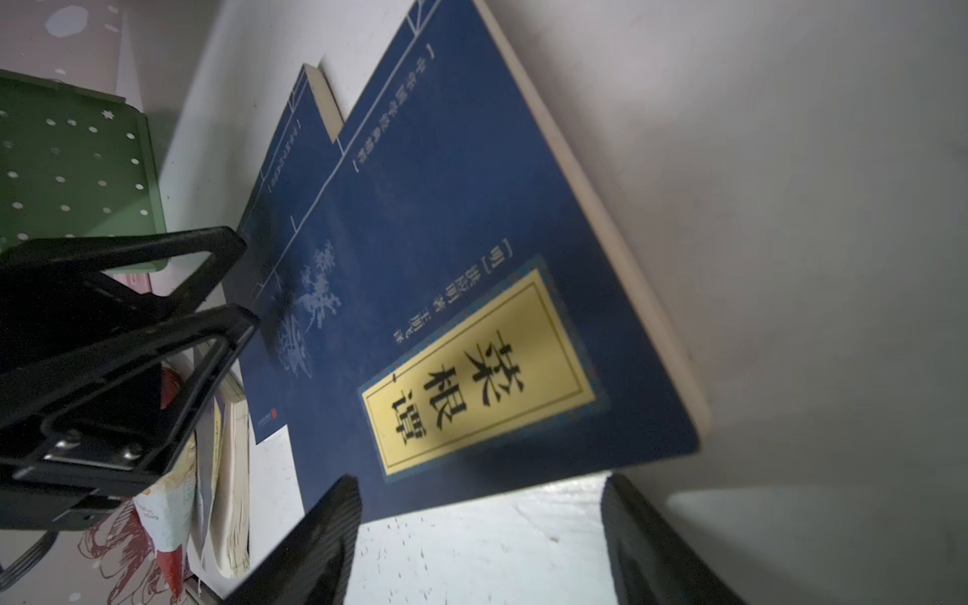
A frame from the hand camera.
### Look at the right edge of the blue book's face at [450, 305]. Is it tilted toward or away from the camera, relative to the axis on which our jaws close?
Toward the camera

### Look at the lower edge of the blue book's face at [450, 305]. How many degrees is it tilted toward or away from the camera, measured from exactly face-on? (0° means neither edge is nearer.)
Away from the camera by 7°

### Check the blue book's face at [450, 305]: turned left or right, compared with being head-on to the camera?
Left

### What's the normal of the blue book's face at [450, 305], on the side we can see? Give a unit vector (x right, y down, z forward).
x=-0.63, y=0.07, z=-0.77

